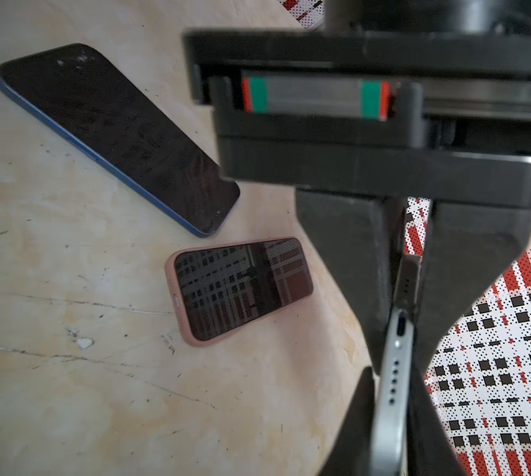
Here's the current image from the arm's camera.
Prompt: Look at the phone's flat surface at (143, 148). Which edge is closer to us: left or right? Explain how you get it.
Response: Normal (right, down, forward): x=0.64, y=-0.31, z=-0.70
Result: Left.

